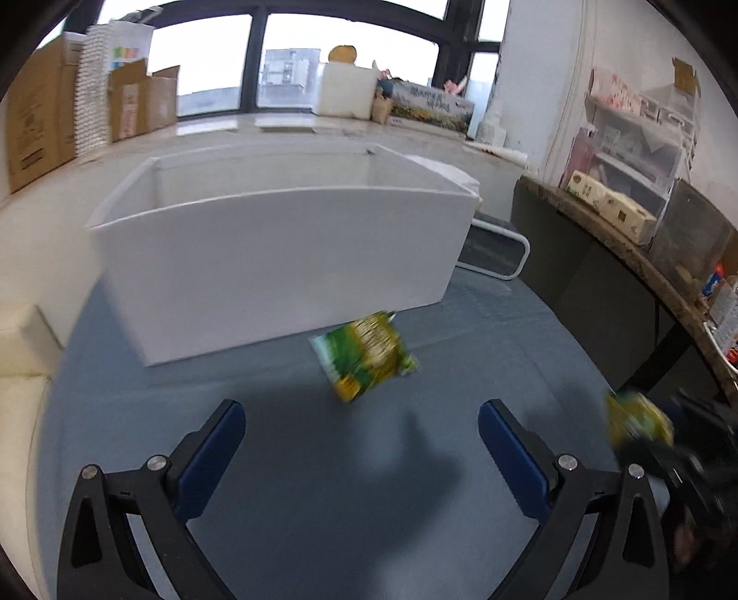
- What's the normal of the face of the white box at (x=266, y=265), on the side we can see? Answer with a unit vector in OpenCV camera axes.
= (0.44, 0.63, -0.64)
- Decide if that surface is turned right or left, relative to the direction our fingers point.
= Right
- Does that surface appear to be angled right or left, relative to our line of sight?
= Right
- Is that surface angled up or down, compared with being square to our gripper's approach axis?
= Down
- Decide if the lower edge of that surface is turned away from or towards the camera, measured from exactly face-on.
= Away from the camera
